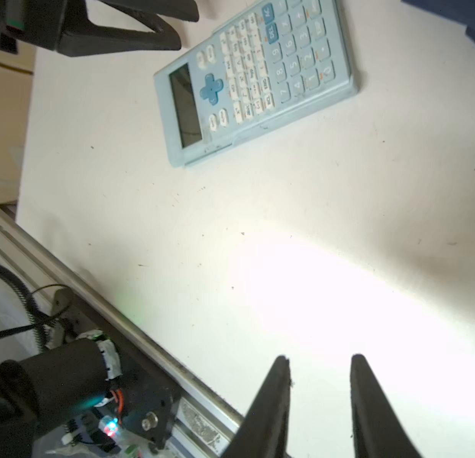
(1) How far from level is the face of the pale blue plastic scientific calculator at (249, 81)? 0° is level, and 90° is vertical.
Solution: 2 degrees
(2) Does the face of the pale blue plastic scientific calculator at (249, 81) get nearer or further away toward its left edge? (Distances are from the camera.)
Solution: further away
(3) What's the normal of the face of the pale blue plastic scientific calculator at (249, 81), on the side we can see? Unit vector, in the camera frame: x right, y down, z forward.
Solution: x=-0.65, y=0.08, z=-0.75
